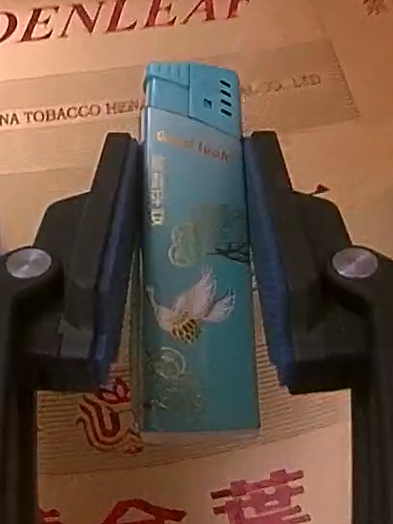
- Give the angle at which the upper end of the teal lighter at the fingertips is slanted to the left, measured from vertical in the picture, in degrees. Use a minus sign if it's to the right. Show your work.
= Ends: upper (x=195, y=62); lower (x=194, y=436)
Result: 0
